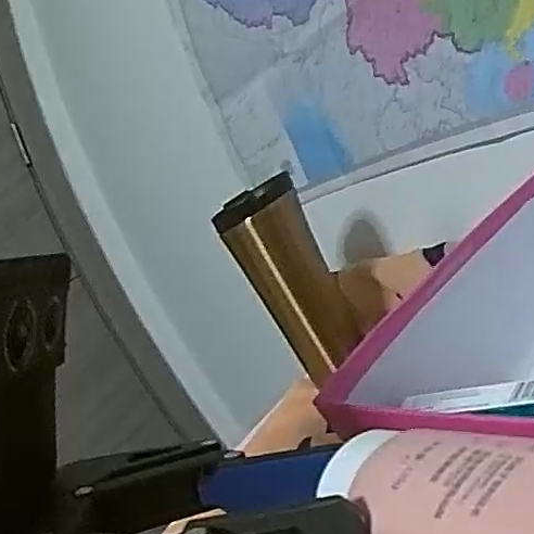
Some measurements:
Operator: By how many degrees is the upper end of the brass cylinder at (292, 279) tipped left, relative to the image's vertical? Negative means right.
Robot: 27
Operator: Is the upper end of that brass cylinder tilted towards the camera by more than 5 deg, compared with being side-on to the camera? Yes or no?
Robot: Yes
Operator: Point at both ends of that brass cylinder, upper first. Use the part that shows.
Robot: (248, 188) and (341, 368)
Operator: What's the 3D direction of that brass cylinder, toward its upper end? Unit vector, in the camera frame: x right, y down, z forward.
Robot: [-0.49, -0.84, -0.24]
